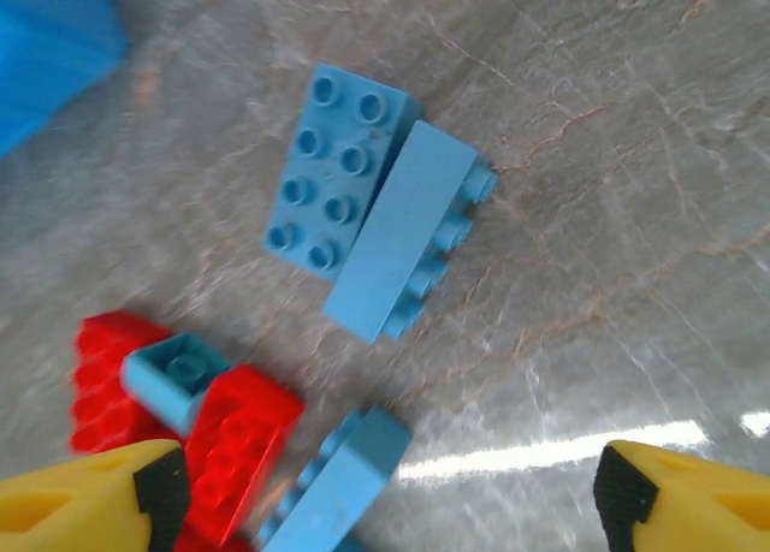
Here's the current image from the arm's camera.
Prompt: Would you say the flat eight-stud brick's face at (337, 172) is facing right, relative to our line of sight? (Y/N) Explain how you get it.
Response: Normal (right, down, forward): (-0.34, 0.14, -0.93)
Result: N

